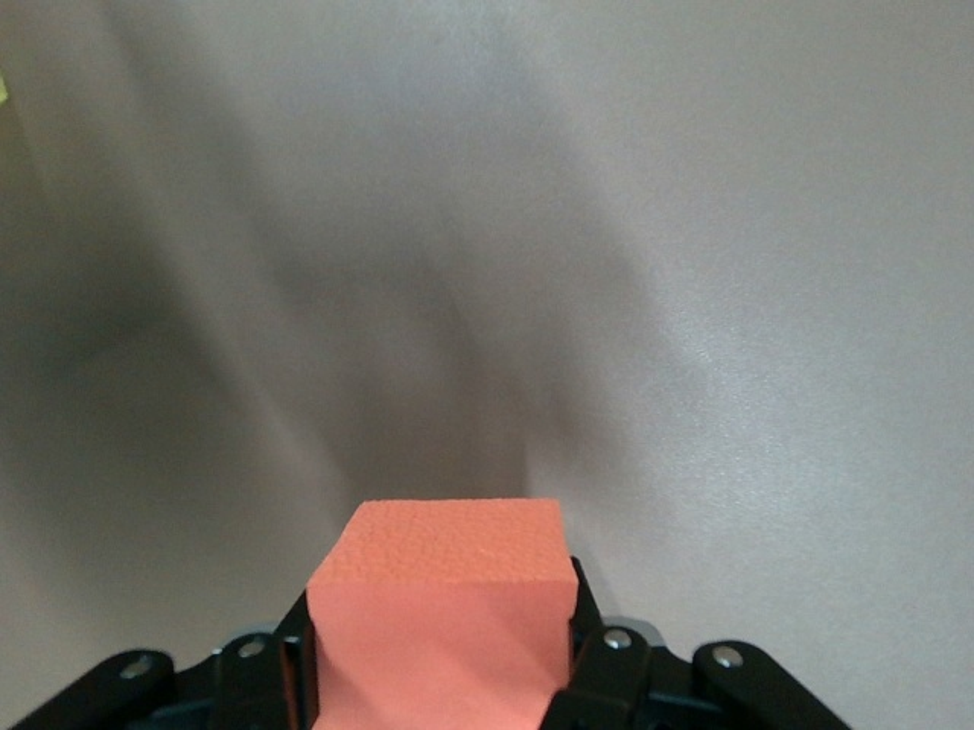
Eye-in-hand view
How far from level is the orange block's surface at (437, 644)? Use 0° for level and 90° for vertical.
10°.
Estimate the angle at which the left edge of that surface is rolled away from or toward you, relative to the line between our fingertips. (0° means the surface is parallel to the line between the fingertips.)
Away from me by 1°.
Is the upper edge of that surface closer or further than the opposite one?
Closer.
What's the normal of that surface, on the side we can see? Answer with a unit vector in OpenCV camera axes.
x=-0.01, y=0.10, z=-0.99
